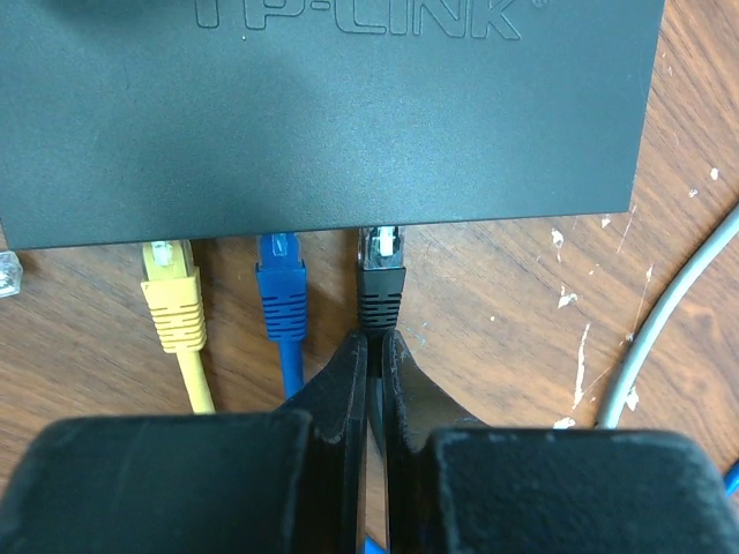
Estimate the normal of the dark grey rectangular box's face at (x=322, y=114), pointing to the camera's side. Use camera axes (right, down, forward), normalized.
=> [0.24, 0.29, -0.93]
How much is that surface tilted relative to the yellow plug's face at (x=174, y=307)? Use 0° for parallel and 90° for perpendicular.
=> 7°
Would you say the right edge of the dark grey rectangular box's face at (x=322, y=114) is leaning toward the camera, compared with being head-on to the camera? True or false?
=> False
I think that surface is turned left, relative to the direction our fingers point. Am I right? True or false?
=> False
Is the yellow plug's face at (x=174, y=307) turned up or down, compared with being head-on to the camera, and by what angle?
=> 28° down
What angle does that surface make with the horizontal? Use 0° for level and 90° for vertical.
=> 6°
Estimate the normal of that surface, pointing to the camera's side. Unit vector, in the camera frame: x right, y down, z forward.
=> [0.26, 0.40, -0.88]
